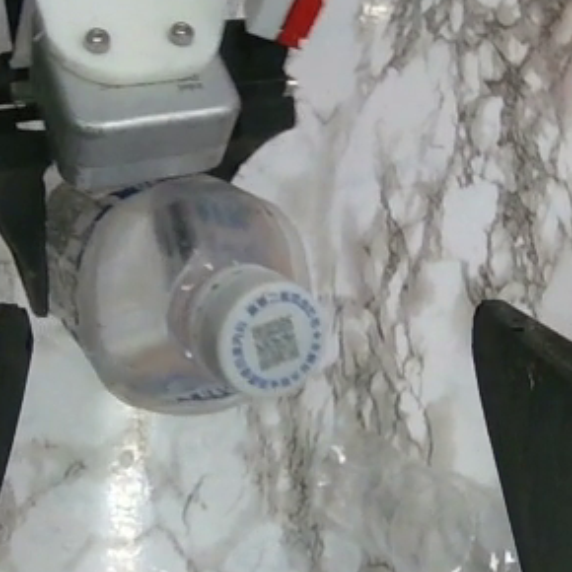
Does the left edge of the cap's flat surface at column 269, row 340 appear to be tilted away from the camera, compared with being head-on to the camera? No
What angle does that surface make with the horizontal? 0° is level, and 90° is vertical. 14 degrees
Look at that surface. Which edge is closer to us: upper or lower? Upper
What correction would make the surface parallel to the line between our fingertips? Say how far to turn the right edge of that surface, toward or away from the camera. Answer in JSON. {"turn": "toward", "degrees": 25}
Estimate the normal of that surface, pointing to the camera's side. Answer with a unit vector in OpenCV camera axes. x=0.44, y=0.23, z=-0.87
